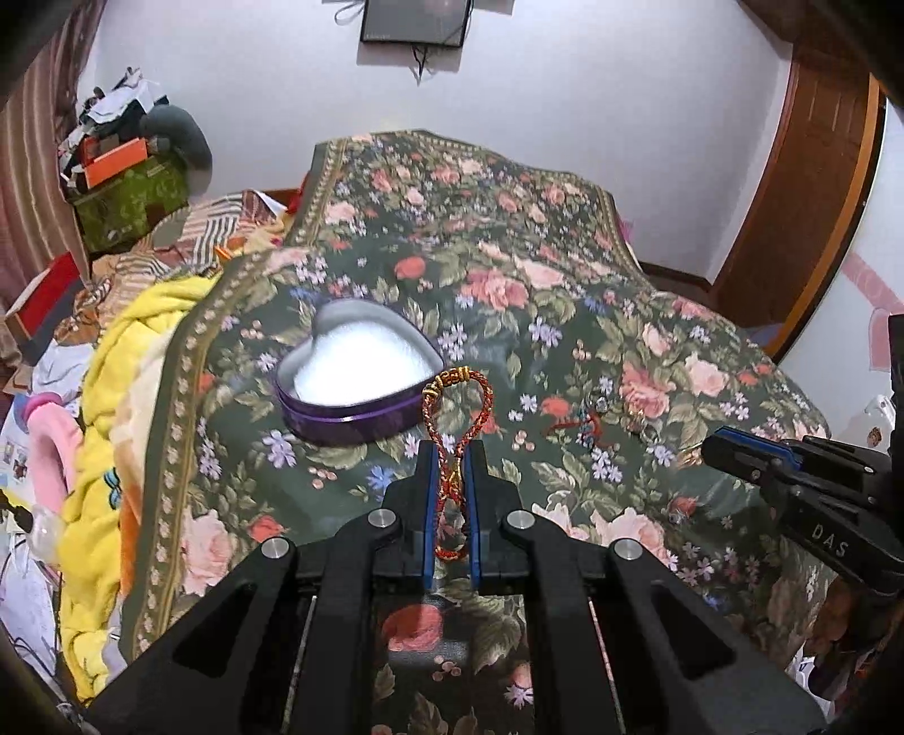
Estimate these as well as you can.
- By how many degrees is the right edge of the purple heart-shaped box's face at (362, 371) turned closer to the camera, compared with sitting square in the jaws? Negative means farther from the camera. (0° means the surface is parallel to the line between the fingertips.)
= -6
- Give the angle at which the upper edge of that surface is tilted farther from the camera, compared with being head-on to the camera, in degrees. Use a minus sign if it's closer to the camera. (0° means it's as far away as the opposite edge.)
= 42
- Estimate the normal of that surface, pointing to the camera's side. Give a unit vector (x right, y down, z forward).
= x=0.12, y=-0.68, z=-0.72
